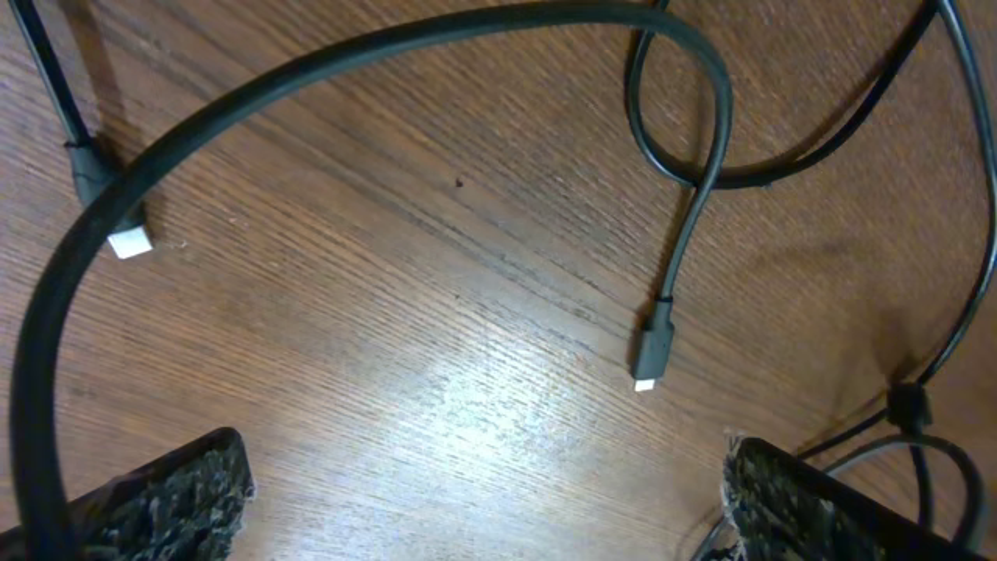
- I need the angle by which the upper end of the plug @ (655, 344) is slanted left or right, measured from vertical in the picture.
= 14° right
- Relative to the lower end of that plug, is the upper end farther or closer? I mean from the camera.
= Closer
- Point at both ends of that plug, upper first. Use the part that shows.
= (666, 297) and (643, 392)
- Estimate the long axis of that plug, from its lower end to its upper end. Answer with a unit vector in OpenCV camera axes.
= x=0.02, y=-0.84, z=-0.54
